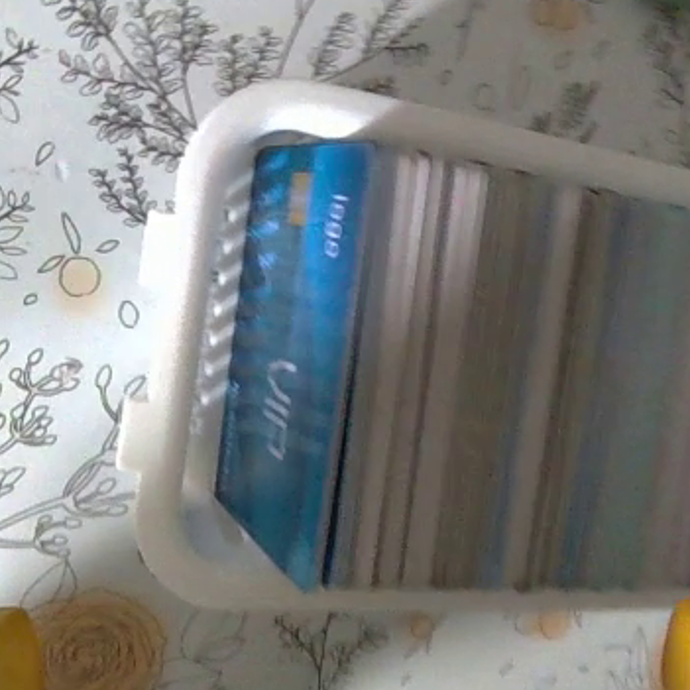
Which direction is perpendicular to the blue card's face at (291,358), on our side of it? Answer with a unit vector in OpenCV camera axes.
(-0.86, -0.05, -0.52)
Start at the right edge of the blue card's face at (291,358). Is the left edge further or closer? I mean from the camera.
further
